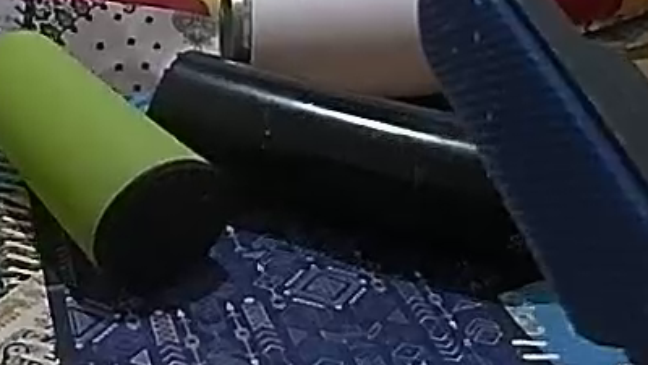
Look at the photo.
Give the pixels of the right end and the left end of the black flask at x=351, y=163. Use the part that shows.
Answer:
x=543, y=238 and x=161, y=78
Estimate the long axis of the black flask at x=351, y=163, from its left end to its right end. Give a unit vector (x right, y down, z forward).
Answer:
(0.87, 0.42, -0.25)
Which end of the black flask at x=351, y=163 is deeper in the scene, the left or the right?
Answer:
Left
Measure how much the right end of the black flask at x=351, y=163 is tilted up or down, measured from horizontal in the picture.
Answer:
Down by 23 degrees
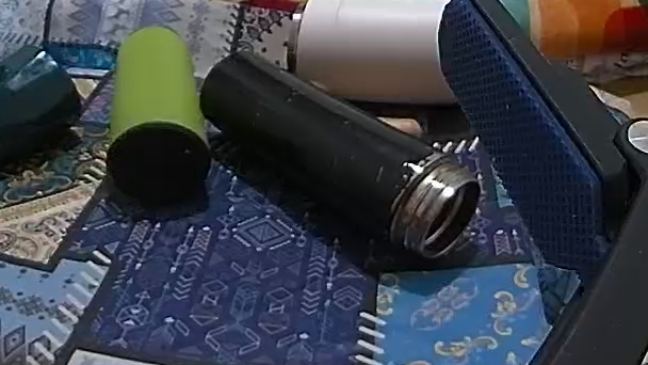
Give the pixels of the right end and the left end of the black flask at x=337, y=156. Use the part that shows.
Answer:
x=462, y=238 and x=214, y=66
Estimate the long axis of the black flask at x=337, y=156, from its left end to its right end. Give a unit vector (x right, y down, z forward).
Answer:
(0.66, 0.52, -0.54)
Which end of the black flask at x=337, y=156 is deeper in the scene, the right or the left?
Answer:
Left
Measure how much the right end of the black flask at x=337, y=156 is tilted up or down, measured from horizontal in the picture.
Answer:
Down by 35 degrees
